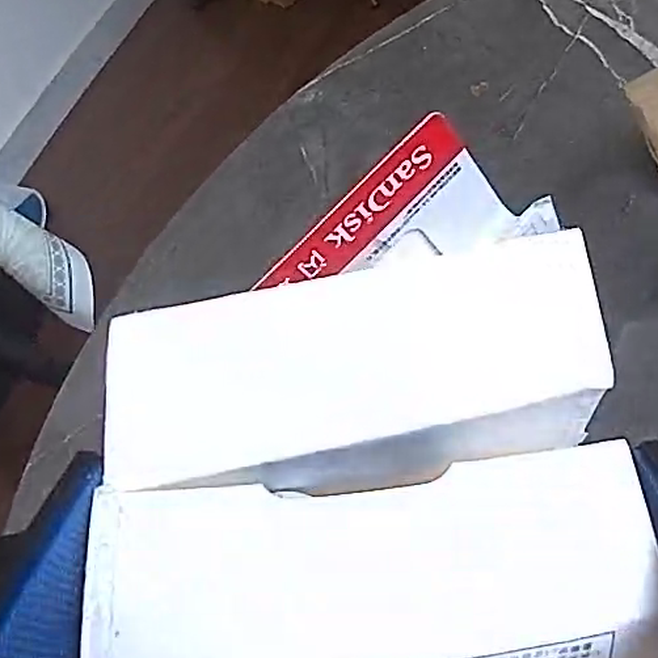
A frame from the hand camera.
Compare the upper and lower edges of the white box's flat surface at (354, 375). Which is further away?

the upper edge

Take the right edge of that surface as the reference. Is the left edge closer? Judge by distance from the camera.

nope

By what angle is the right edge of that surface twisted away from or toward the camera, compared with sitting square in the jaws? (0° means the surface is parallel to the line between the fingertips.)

8° toward the camera

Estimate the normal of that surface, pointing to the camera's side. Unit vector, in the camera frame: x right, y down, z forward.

(-0.17, -0.48, -0.86)

